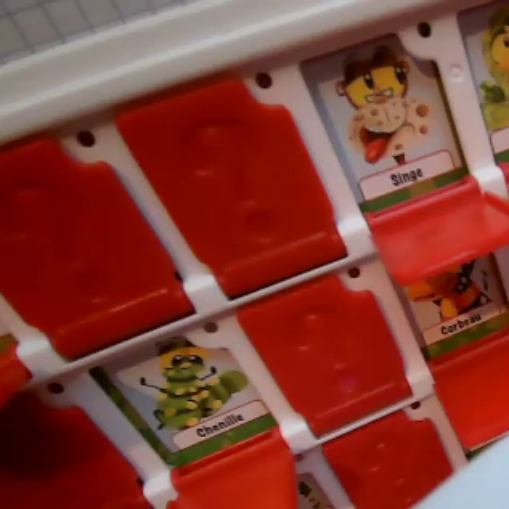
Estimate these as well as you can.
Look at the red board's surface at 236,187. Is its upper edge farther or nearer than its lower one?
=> nearer
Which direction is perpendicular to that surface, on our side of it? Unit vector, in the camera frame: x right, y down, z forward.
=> [-0.01, 0.27, -0.96]
